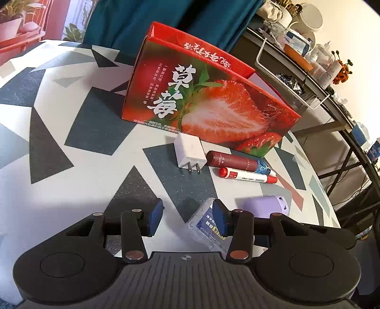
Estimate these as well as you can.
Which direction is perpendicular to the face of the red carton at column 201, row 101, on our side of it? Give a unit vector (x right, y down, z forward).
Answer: x=0.14, y=0.74, z=-0.66
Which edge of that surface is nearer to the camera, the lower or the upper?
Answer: upper
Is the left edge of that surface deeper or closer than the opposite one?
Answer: closer
